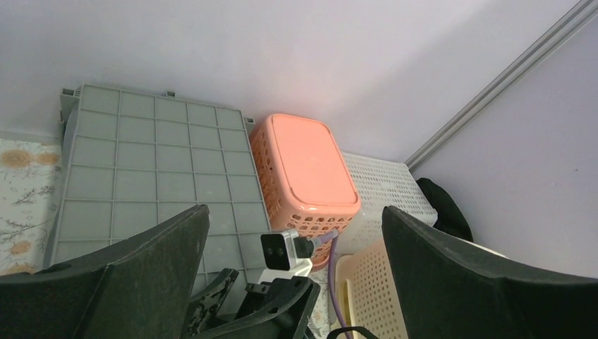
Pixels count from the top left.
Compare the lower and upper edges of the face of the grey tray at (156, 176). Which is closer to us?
Lower
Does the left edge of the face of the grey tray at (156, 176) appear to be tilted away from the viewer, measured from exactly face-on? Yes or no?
No
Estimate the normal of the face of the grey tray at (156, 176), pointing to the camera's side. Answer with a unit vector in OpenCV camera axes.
x=0.45, y=-0.60, z=-0.66
